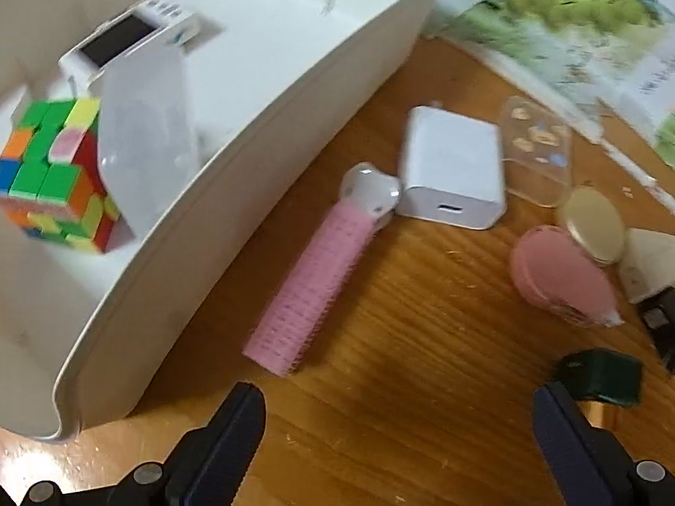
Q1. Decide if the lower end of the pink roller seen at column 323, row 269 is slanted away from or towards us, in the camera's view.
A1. Towards us

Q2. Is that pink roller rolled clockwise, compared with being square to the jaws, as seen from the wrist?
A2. Yes

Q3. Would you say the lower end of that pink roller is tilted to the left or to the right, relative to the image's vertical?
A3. To the left

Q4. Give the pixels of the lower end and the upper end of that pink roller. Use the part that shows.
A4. column 263, row 368 and column 386, row 172

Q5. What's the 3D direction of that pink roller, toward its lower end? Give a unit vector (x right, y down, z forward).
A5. (-0.50, 0.80, -0.34)

